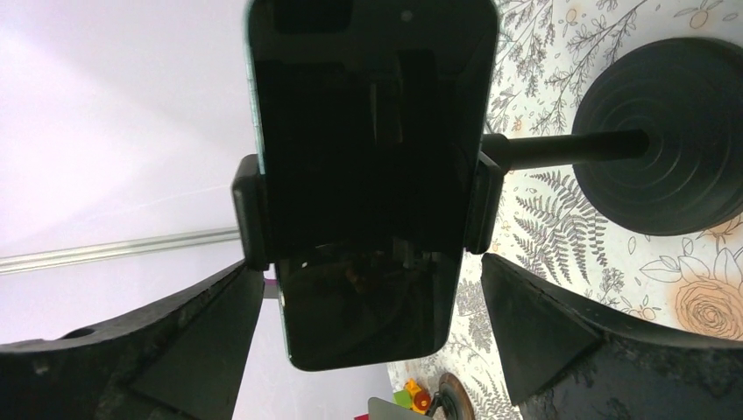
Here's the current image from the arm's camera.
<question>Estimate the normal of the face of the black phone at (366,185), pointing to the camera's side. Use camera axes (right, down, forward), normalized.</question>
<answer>x=0.15, y=0.48, z=-0.86</answer>
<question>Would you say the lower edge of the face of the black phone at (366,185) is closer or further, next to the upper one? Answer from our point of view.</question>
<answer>Further</answer>
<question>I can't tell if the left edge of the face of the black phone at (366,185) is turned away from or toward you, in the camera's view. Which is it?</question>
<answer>Toward</answer>
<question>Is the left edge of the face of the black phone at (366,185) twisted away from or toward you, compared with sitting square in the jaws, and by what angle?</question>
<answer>Toward by 9 degrees</answer>
